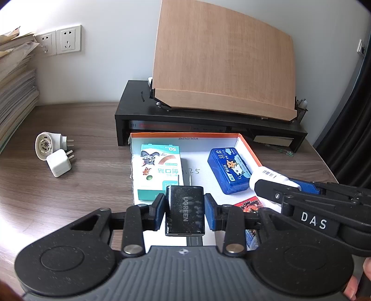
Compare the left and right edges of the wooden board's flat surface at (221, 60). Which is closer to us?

Left

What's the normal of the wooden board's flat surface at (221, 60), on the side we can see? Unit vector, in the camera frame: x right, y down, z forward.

[0.23, 0.21, -0.95]

